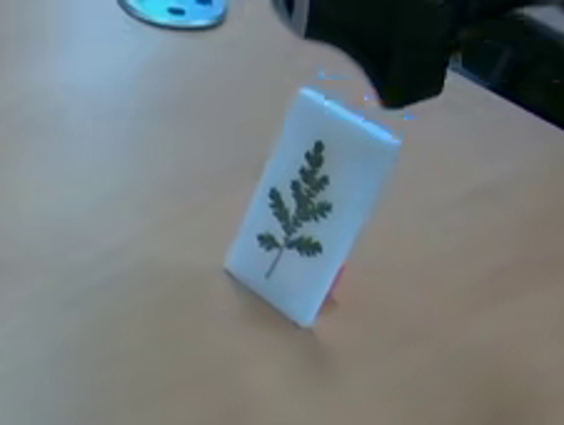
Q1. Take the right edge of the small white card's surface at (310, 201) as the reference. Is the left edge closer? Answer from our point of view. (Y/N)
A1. N

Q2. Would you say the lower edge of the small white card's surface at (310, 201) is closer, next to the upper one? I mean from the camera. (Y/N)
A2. N

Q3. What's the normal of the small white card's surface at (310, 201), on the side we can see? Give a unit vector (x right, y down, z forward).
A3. x=-0.56, y=0.19, z=-0.81

